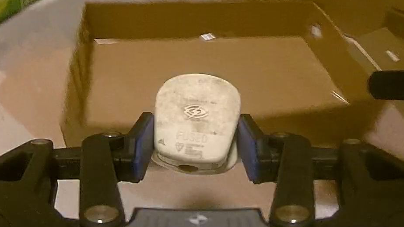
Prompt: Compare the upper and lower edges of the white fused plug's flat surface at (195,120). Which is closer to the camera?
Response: The lower edge.

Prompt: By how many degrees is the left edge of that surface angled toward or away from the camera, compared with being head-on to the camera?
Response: Toward the camera by 2°.

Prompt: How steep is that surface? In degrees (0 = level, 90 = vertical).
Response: 12°.

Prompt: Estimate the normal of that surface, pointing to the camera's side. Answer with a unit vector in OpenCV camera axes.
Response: x=0.04, y=-0.52, z=-0.85

